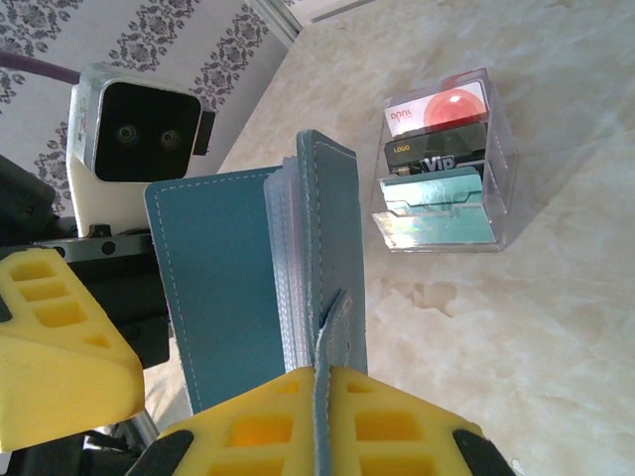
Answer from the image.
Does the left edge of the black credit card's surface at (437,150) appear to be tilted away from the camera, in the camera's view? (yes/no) yes
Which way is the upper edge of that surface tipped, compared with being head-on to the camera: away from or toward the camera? toward
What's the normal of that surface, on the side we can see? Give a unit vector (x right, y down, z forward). x=-0.67, y=0.30, z=-0.68
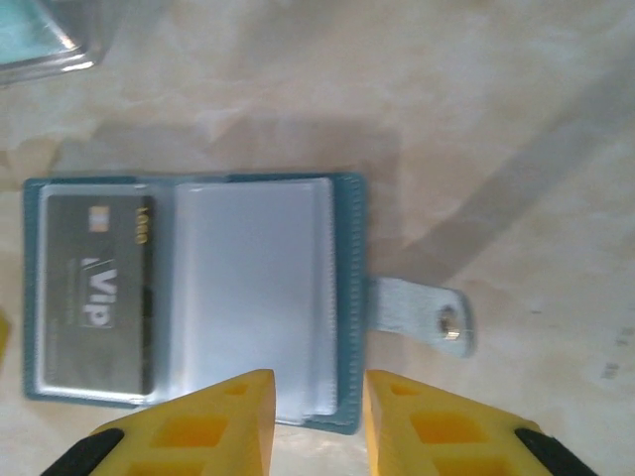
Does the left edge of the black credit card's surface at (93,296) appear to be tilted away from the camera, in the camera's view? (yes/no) yes
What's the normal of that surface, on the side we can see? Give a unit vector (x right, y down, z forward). x=-0.14, y=-0.03, z=-0.99
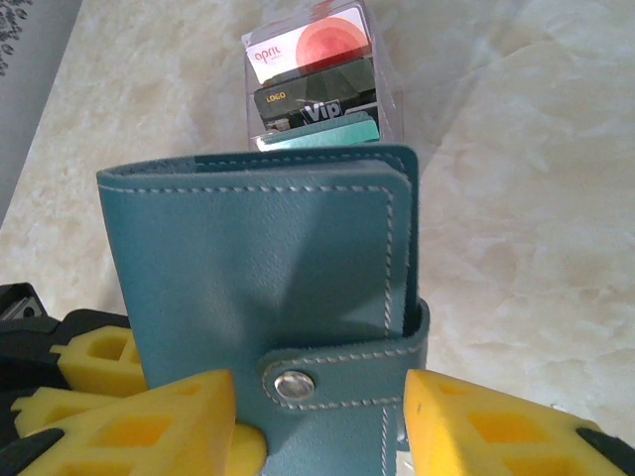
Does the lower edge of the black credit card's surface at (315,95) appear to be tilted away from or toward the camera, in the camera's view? away
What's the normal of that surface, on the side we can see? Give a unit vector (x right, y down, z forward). x=-0.33, y=0.51, z=-0.80
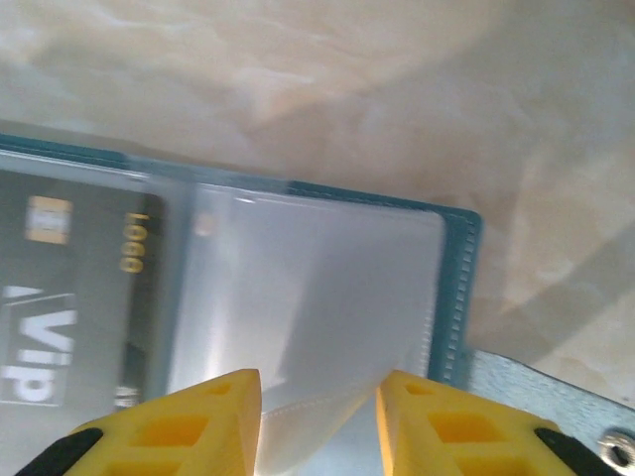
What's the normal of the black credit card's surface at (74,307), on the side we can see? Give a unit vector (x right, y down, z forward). x=0.14, y=0.06, z=-0.99
